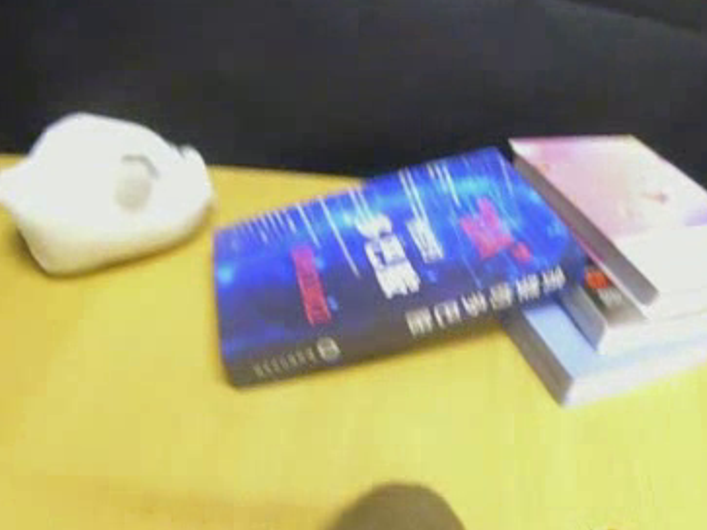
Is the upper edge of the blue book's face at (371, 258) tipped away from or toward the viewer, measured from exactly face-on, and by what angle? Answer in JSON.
{"direction": "away", "degrees": 50}
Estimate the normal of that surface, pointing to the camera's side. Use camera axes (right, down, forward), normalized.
x=-0.22, y=-0.74, z=-0.63
